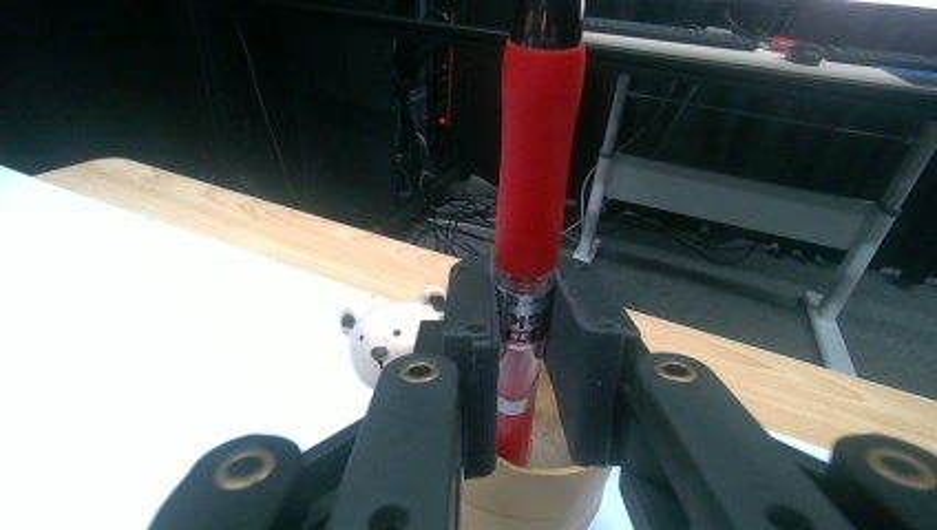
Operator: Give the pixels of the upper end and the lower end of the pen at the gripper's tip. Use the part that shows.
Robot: (545, 0) and (512, 463)
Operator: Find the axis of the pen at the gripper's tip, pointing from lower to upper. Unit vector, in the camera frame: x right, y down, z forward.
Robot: (0.01, -0.89, -0.46)
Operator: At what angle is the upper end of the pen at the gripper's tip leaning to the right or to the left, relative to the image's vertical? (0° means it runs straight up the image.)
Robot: To the right by 4 degrees
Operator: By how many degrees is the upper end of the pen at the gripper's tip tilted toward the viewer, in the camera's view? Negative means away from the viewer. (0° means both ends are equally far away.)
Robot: 30
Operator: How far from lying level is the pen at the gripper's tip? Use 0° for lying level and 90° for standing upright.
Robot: 83 degrees
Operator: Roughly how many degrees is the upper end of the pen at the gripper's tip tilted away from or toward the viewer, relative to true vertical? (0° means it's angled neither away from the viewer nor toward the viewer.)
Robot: Away from the viewer by 3 degrees
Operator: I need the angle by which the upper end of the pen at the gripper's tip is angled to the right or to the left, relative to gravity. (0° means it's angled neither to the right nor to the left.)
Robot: To the left by 6 degrees
